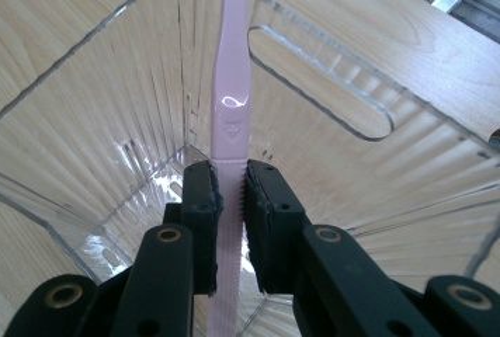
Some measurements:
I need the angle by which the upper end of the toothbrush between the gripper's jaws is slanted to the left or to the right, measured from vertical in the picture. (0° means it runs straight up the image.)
1° right
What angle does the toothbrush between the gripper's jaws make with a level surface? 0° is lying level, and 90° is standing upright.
32°
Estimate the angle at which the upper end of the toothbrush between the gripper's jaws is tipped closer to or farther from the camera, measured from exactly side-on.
14° closer
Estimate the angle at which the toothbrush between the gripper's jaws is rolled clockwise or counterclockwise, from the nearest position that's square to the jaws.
0°
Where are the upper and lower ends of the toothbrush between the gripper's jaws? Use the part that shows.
234,0 and 227,336
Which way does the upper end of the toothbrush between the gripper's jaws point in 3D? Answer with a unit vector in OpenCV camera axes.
(0.03, -0.98, -0.18)
